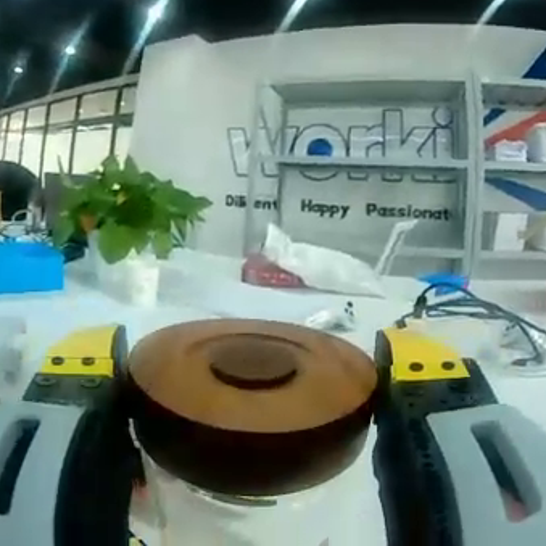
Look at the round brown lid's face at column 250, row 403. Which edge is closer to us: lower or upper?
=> Lower.
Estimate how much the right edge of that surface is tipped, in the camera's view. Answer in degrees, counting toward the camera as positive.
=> -3
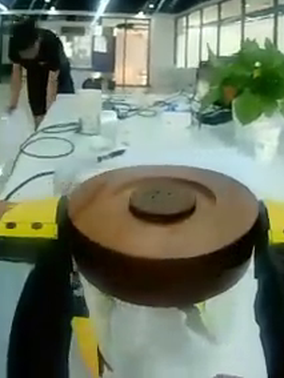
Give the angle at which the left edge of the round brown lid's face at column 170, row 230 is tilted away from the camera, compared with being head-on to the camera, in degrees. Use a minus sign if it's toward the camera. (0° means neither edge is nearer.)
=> -4
